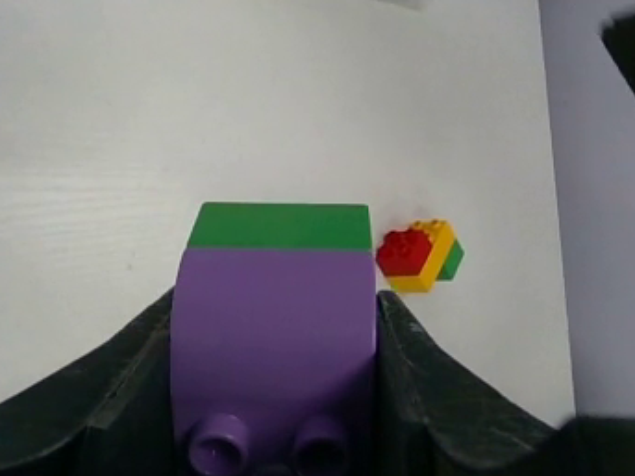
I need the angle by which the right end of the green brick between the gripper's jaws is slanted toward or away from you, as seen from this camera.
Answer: 0°.
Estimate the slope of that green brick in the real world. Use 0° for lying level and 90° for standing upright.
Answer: 47°.
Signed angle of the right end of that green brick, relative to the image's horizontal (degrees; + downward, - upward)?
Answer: 1
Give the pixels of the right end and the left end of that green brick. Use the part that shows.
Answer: x=371, y=228 and x=189, y=226
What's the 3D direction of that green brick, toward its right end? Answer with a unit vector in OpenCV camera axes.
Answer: x=1.00, y=0.01, z=0.05
